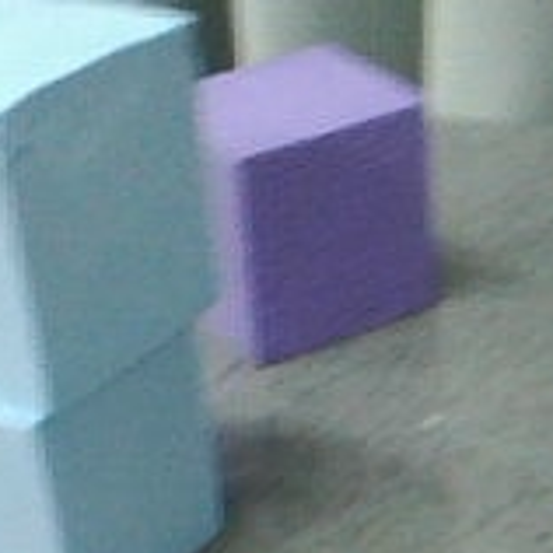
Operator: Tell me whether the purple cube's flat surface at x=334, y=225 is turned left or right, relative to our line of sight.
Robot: right
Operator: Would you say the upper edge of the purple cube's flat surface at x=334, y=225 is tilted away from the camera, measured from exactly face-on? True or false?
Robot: false
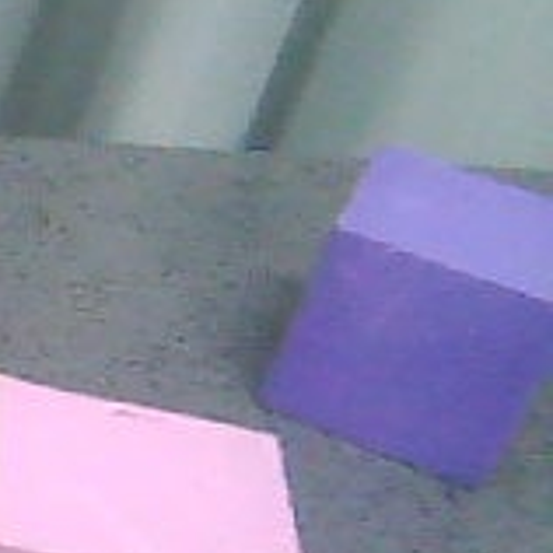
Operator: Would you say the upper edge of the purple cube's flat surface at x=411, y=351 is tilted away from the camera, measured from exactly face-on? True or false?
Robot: false
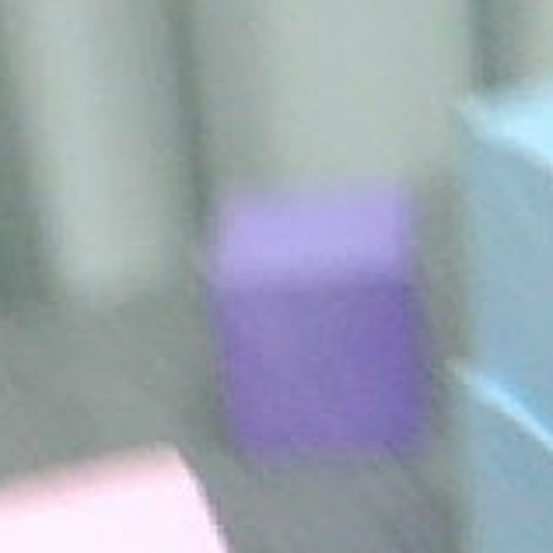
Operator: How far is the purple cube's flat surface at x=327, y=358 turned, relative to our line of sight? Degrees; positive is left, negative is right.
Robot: 7
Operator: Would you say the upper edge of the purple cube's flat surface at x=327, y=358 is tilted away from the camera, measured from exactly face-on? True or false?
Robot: false
